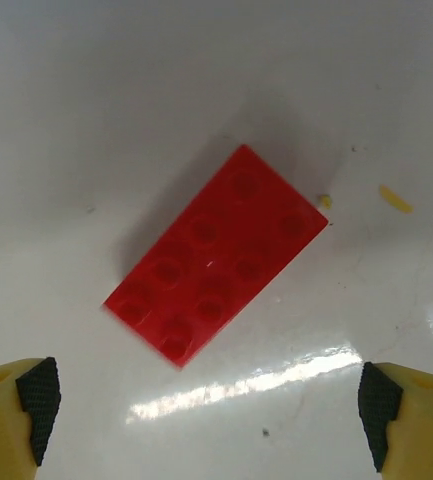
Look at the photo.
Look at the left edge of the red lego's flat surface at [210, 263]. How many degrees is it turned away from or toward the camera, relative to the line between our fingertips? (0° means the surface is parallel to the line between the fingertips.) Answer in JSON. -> {"direction": "away", "degrees": 5}
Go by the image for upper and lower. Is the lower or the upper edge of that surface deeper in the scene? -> Lower.
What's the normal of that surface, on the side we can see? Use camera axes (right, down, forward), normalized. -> [-0.07, 0.24, -0.97]
